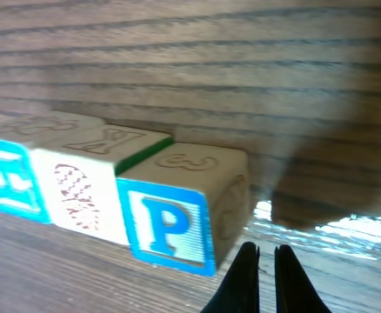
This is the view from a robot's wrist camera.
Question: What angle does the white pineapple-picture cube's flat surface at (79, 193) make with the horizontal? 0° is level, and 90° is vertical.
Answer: 2 degrees.

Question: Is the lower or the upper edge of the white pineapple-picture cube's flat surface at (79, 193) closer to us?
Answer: The upper edge.

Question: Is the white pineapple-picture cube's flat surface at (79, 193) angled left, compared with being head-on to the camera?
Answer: Yes.

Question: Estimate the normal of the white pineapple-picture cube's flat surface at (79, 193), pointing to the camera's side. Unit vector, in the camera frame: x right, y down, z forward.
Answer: (-0.51, 0.34, -0.79)

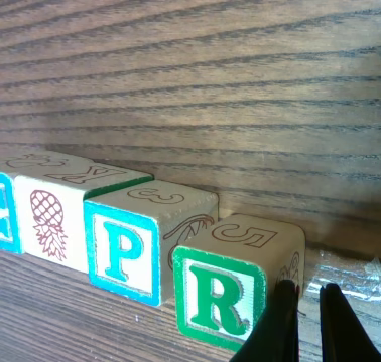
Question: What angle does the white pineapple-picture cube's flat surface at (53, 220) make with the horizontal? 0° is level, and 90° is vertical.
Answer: 0 degrees.

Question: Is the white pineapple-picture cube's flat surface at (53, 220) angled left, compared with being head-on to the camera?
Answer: Yes.

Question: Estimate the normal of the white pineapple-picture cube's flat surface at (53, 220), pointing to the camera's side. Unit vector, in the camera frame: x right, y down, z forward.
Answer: (-0.62, 0.21, -0.76)

